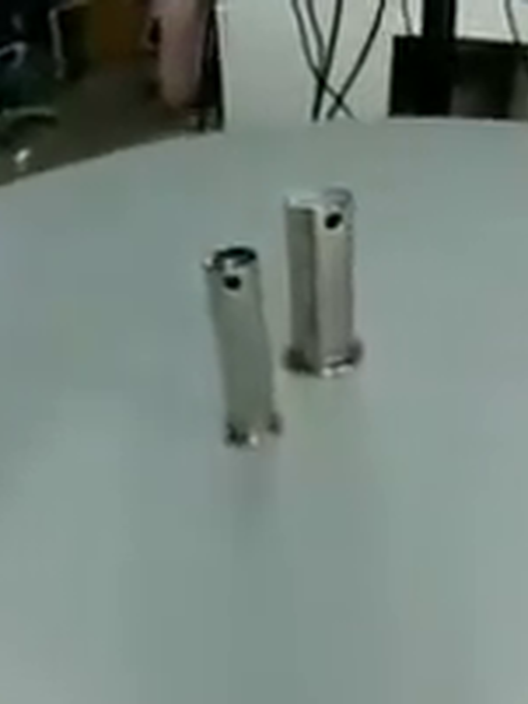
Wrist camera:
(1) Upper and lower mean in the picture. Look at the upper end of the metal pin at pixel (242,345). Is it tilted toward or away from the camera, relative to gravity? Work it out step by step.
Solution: Ends: upper (230,248); lower (255,443)
Axis, lower to upper (right, down, forward): [-0.09, -0.74, -0.66]
Up: [-0.10, -0.83, -0.54]
Result: Toward the camera.
